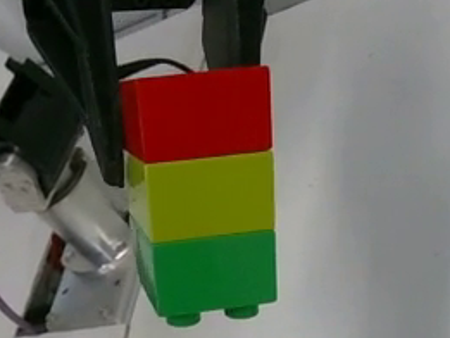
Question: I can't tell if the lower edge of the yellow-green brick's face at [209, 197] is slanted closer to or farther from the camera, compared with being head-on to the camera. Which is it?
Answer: farther from the camera

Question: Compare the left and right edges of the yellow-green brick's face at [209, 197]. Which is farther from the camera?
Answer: the right edge

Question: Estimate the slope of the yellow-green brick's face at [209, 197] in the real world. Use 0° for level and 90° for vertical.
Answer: 66 degrees

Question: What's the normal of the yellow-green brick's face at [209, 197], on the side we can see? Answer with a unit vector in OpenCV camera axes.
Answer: (0.23, 0.11, -0.97)

